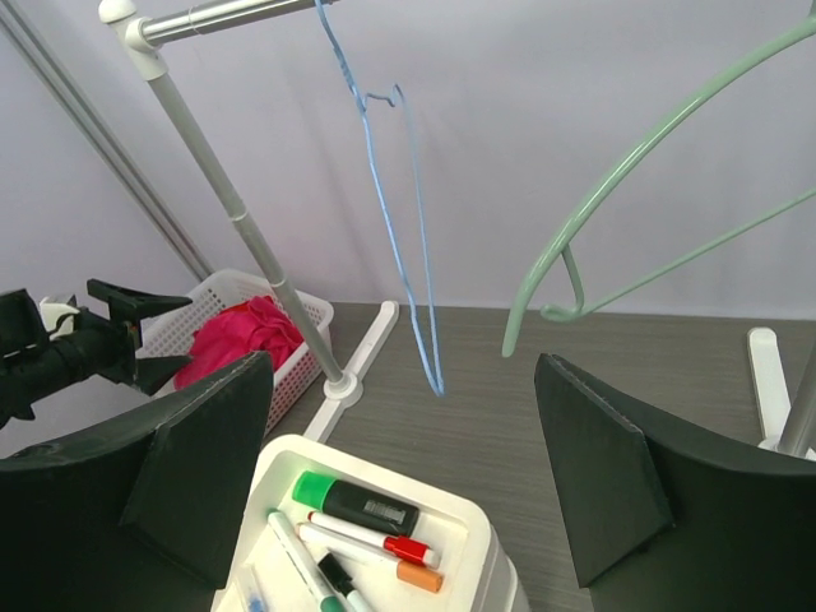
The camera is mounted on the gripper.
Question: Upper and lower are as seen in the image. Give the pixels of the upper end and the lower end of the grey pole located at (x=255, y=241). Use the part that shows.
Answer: (x=158, y=77) and (x=339, y=381)

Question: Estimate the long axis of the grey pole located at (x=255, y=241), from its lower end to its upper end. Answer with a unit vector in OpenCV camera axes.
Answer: x=-0.25, y=-0.68, z=-0.69

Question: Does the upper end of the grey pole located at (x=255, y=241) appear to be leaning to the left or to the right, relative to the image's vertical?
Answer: left

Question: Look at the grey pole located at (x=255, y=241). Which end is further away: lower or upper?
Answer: lower

